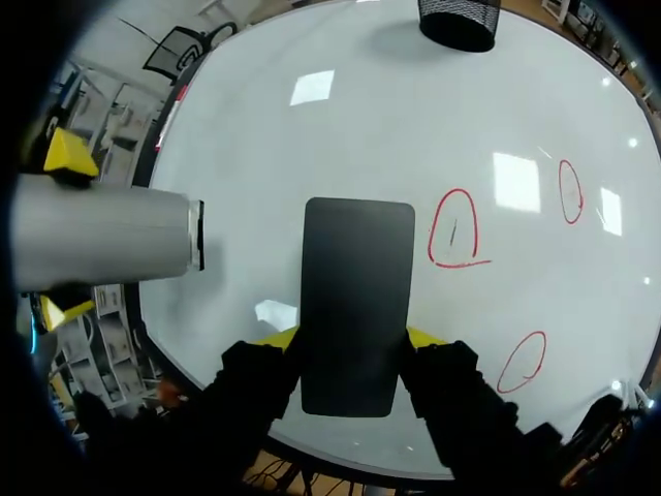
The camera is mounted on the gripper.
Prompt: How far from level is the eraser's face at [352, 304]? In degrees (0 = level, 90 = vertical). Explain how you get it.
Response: Normal (right, down, forward): (-0.11, 0.02, -0.99)
Up: (-0.34, -0.03, -0.94)
Result: 14 degrees

